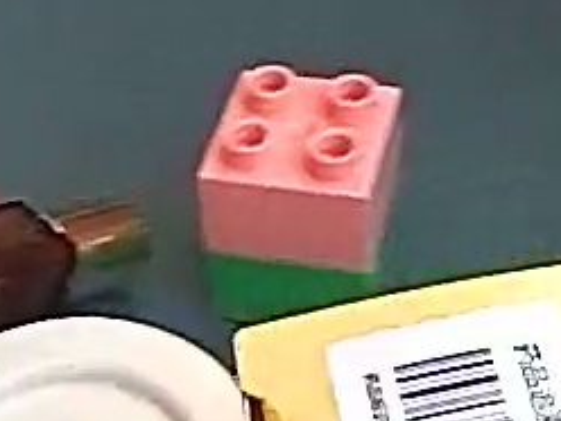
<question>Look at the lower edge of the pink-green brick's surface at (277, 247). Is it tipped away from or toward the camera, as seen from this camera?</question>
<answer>Away.</answer>
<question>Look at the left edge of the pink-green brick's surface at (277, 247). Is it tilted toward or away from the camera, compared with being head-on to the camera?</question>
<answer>Away.</answer>
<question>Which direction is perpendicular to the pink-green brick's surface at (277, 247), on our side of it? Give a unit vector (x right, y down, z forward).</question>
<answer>x=-0.25, y=0.65, z=-0.72</answer>
